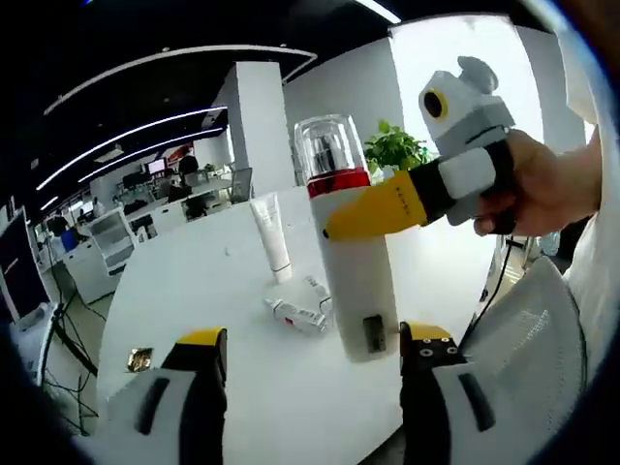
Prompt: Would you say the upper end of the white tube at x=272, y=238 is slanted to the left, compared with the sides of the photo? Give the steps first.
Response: Ends: upper x=261, y=195; lower x=285, y=281
Result: yes

